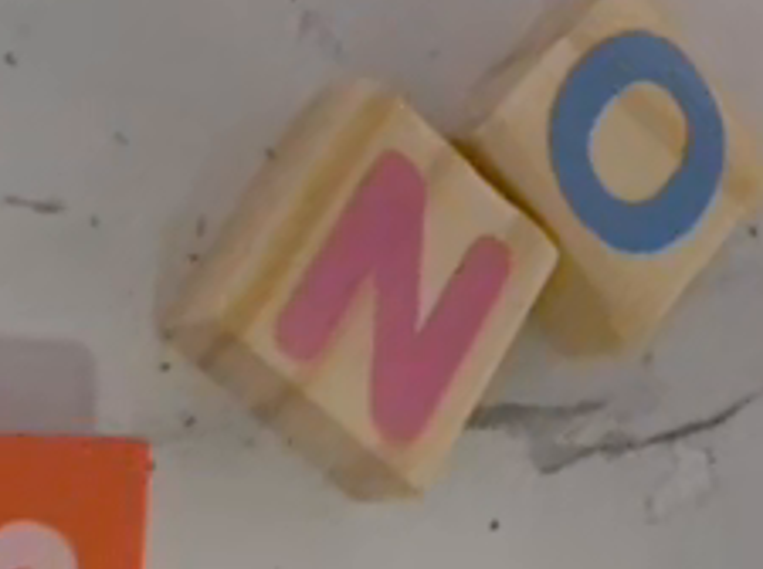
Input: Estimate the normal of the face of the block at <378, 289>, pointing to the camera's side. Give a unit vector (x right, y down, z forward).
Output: x=0.46, y=-0.11, z=-0.88
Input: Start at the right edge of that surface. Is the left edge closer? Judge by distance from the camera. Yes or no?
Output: Yes
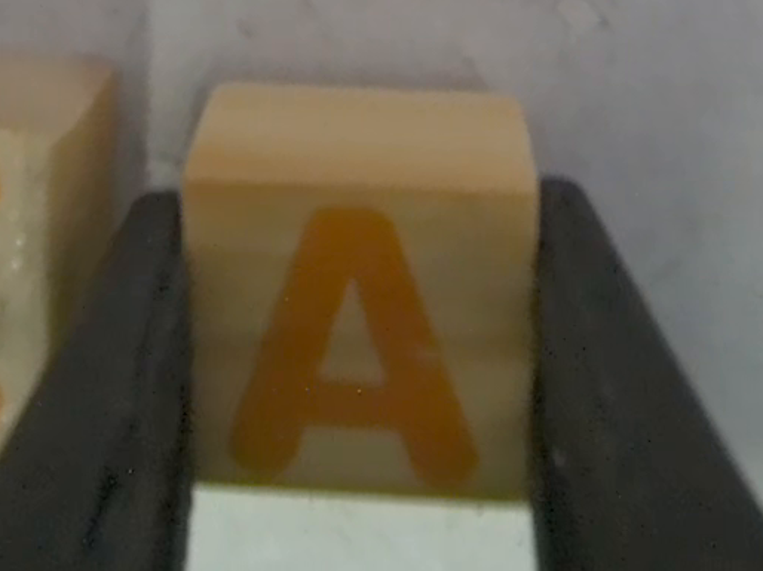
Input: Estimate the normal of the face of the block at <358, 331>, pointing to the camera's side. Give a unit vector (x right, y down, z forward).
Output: x=-0.05, y=0.52, z=-0.85
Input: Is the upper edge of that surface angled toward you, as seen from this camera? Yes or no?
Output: Yes
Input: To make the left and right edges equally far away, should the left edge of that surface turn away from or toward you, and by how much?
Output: Turn it 5° toward me
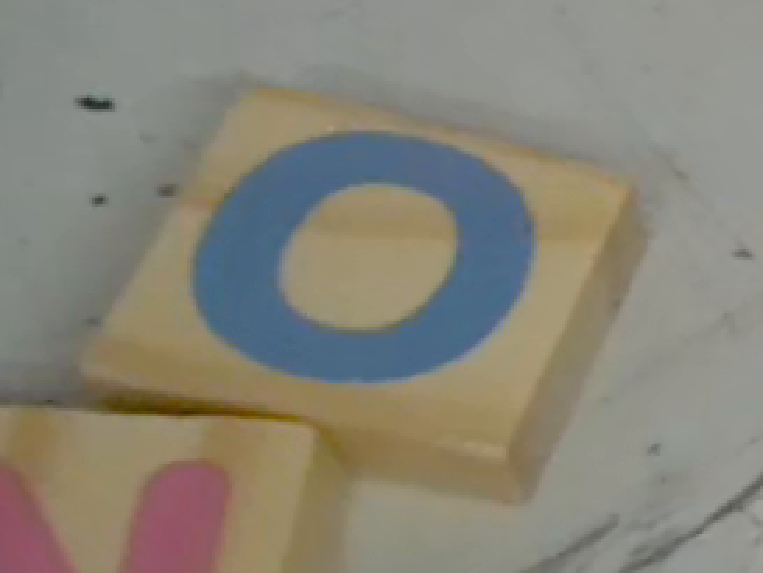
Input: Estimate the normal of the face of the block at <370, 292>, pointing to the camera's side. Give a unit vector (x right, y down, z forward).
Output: x=-0.16, y=-0.42, z=-0.89
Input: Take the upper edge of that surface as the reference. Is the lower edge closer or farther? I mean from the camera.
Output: Closer
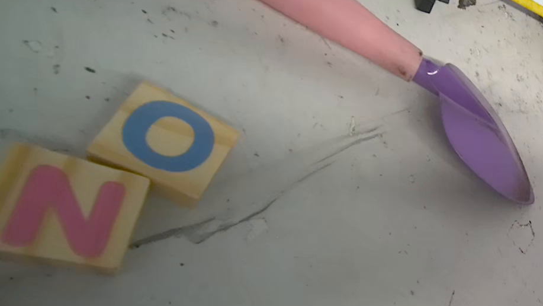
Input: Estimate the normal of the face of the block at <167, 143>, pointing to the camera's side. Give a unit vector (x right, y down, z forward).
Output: x=0.22, y=-0.36, z=-0.91
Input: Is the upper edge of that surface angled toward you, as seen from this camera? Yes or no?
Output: No
